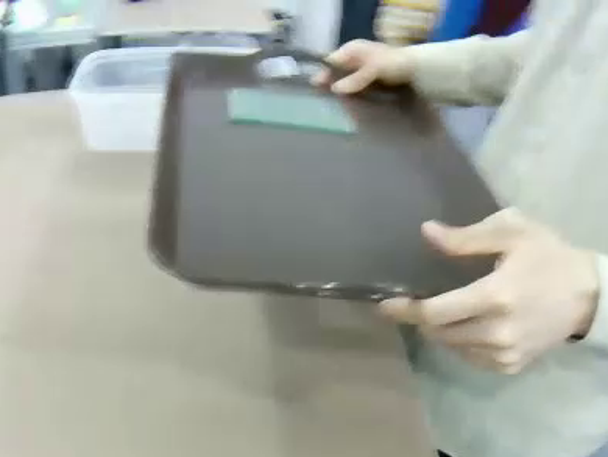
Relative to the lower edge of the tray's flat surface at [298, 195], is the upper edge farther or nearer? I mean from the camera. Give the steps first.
Normal (right, down, forward): (0.19, -0.79, -0.58)
Result: farther
